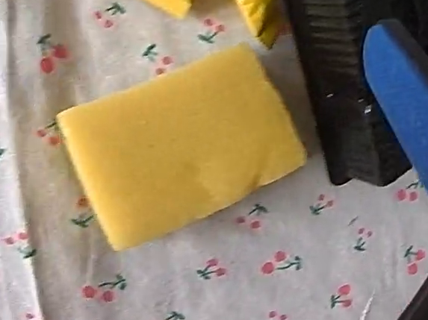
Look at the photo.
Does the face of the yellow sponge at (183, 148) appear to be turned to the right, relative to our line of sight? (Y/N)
Y

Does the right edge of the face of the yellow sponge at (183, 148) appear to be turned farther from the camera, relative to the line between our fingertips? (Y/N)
Y

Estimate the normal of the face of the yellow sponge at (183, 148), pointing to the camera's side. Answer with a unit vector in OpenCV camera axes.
x=0.26, y=0.05, z=-0.96

